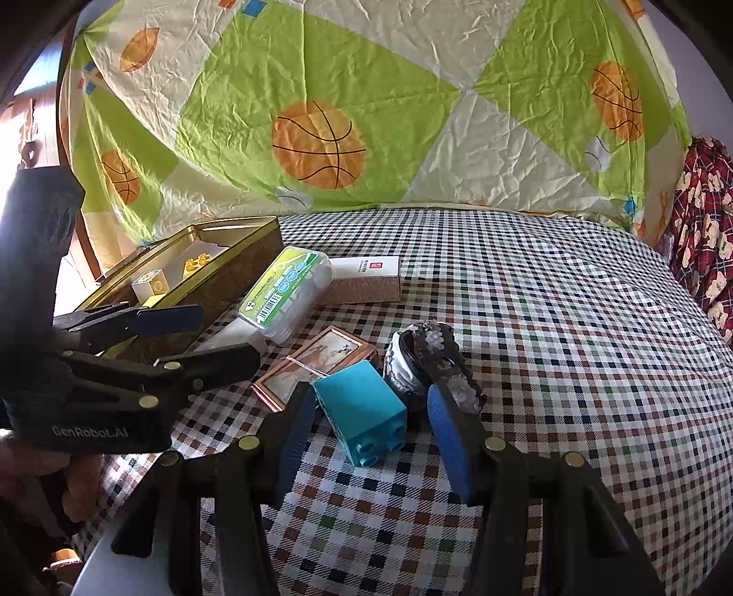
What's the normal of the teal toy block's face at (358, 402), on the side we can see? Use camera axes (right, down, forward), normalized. x=-0.12, y=-0.83, z=-0.55
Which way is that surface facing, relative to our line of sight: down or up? Up.
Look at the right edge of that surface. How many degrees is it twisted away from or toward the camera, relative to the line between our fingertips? 6° toward.
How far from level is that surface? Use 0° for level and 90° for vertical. 2°.
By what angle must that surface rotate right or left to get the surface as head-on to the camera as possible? Turn it 10° right.
